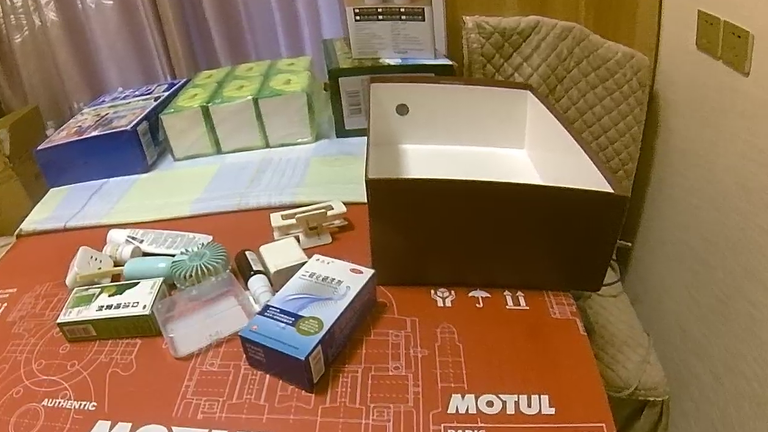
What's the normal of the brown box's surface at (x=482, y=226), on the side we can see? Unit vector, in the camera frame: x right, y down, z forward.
[0.01, 0.54, -0.84]
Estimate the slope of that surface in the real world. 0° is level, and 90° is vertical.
89 degrees
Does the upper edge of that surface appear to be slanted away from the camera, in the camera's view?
nope
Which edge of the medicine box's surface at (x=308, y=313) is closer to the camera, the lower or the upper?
lower
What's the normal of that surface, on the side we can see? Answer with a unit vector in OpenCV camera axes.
[-0.03, -0.85, -0.52]
